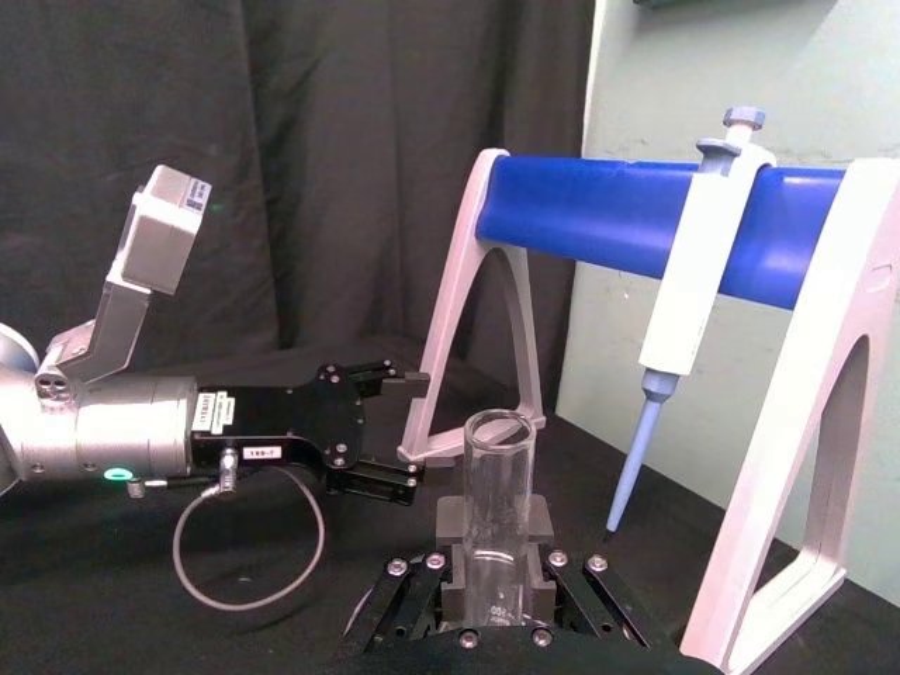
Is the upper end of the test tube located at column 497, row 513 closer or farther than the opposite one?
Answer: closer
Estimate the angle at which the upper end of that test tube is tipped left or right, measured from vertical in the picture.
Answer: right by 1 degree
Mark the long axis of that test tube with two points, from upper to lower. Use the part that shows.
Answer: column 500, row 409 and column 495, row 627
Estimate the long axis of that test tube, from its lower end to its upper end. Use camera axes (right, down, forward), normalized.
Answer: [0.00, -0.97, -0.24]
